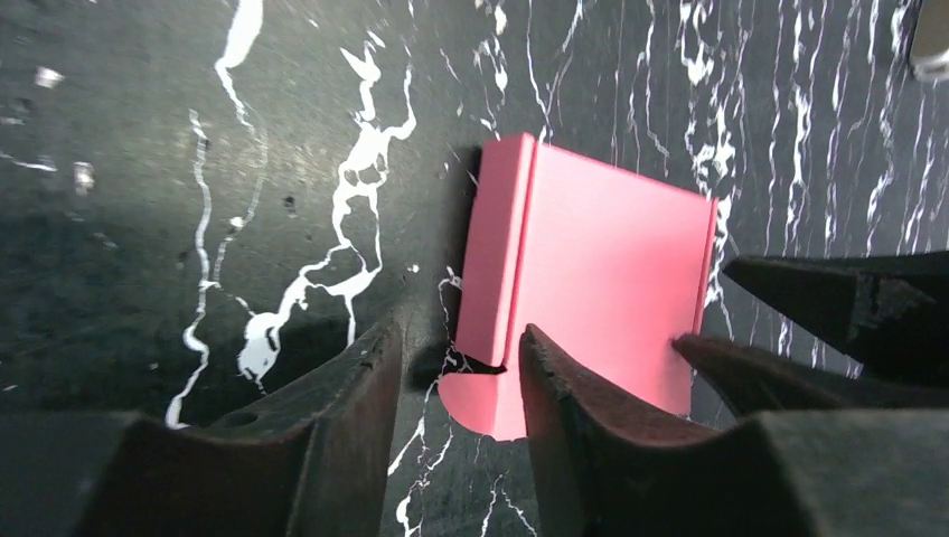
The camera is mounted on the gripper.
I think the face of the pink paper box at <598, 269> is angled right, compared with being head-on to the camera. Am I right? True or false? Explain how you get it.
Normal (right, down, forward): (0.57, 0.10, -0.82)
Result: true
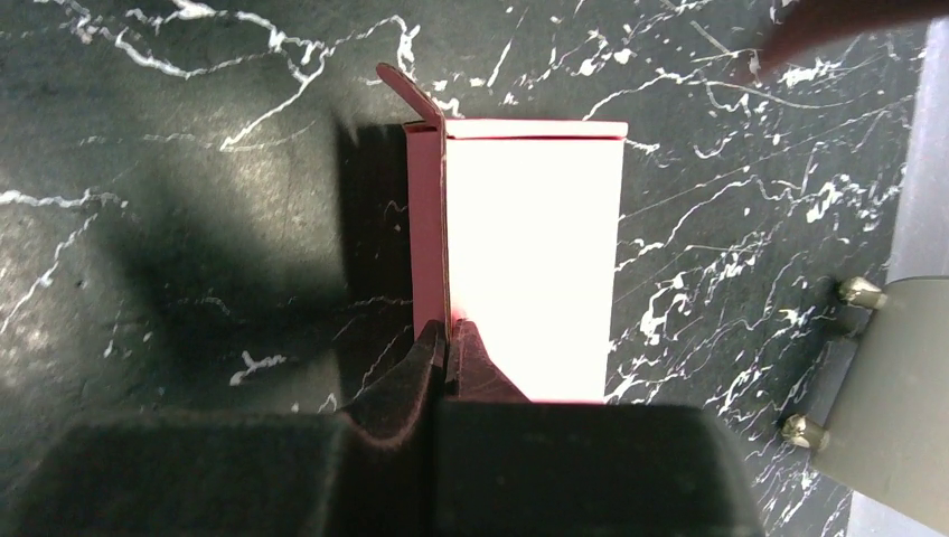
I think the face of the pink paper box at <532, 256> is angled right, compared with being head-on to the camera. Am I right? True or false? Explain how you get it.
Normal (right, down, forward): (0.51, 0.24, -0.83)
Result: true
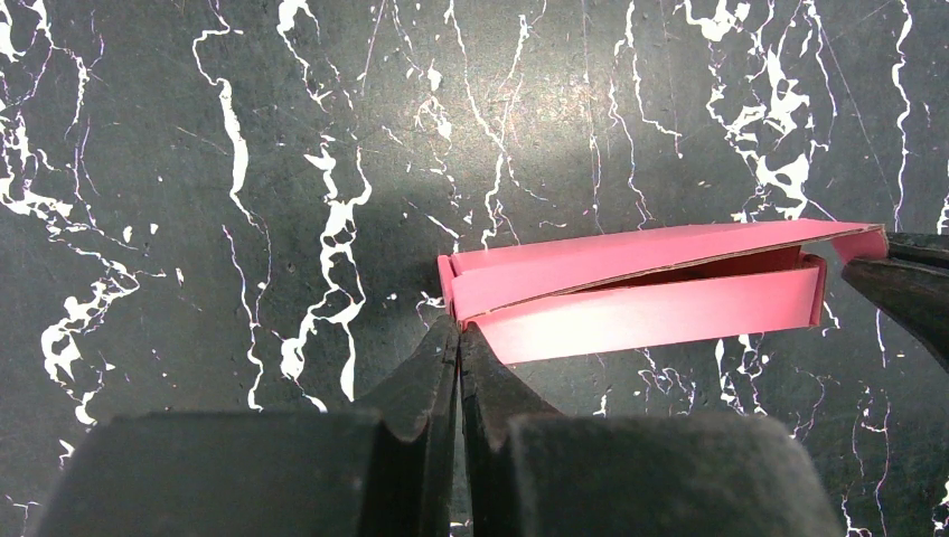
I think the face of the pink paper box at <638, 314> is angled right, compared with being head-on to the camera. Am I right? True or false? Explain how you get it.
Normal (right, down, forward): (0.16, 0.34, -0.93)
Result: true
